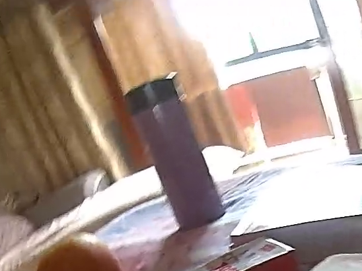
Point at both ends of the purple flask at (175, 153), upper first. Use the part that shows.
(147, 82) and (204, 225)
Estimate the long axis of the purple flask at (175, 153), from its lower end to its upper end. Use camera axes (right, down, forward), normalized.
[-0.36, -0.93, 0.04]
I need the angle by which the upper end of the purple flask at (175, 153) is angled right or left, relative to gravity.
2 deg right.
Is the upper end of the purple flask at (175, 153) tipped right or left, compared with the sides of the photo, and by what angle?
22 deg left.
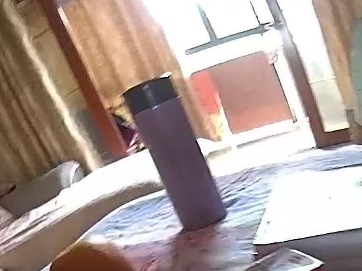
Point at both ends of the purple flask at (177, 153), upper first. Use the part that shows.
(148, 80) and (205, 227)
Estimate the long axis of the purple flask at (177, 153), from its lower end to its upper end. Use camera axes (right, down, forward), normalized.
[-0.34, -0.94, -0.03]
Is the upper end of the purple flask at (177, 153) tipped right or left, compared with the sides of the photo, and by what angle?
21 deg left.
